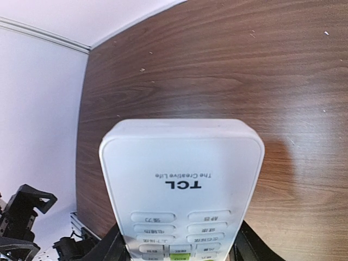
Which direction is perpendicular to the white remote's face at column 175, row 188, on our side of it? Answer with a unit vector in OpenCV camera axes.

(0.01, 0.37, -0.93)

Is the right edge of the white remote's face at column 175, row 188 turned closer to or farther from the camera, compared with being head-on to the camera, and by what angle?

2 degrees farther

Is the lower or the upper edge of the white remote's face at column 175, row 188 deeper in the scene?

Lower

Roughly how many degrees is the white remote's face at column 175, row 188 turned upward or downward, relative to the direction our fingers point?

2 degrees up

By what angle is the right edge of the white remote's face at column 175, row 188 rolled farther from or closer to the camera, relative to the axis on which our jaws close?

2 degrees farther

